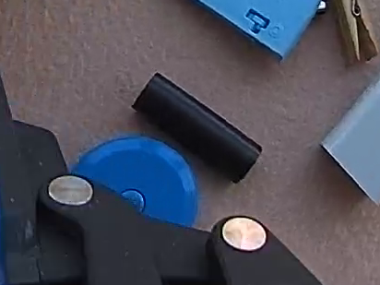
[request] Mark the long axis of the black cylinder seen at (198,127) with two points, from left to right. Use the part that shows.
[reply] (143,88) and (252,167)
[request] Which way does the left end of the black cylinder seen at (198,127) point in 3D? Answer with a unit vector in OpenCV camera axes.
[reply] [-0.80, -0.59, -0.05]
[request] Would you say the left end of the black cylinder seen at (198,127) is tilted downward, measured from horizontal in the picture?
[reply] no
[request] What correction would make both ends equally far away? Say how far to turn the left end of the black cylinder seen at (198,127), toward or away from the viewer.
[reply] turn it 3 degrees away from the viewer
